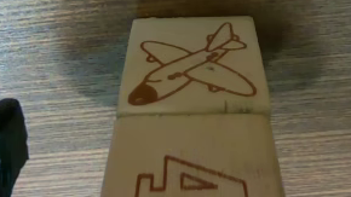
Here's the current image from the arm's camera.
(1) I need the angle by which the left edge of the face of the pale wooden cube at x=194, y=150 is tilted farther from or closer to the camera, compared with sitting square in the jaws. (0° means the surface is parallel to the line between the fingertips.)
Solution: Closer to the camera by 1 deg
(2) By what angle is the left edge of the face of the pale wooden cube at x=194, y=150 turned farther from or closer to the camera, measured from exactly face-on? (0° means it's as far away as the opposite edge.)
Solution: 0 deg
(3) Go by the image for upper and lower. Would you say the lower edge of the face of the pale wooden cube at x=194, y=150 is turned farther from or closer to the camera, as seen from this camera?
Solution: Closer to the camera
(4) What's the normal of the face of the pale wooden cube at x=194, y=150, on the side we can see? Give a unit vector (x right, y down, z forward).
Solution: (-0.02, -0.70, -0.71)
